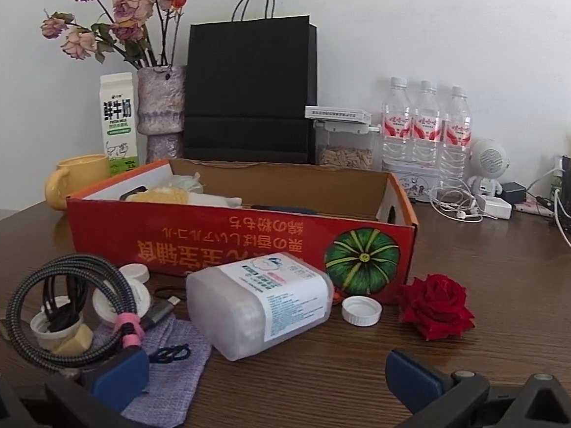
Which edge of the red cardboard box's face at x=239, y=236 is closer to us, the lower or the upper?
the upper edge

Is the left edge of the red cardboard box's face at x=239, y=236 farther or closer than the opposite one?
farther

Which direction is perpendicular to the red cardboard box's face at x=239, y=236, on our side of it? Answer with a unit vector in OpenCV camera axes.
(-0.19, 0.32, -0.93)

